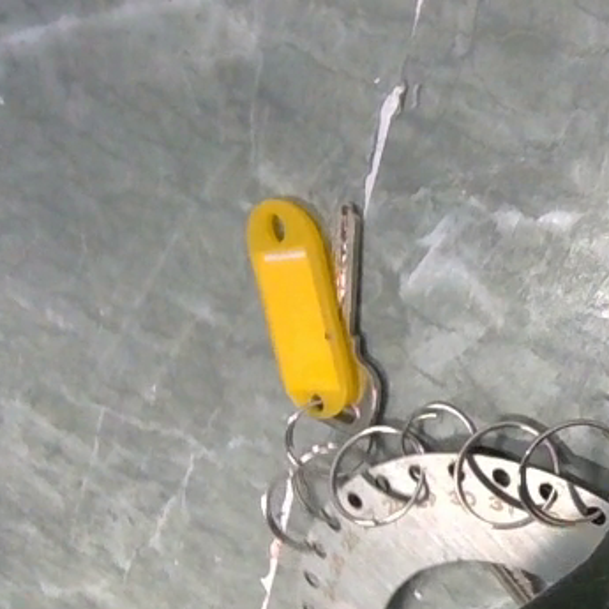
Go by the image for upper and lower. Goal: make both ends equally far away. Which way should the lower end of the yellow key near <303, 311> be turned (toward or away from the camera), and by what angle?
Turn it toward the camera by 4 degrees.

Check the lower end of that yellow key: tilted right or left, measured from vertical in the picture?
Right.

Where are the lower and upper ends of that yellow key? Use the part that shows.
<332, 416> and <272, 199>

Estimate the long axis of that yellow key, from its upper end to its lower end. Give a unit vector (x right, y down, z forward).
x=0.22, y=0.97, z=0.06

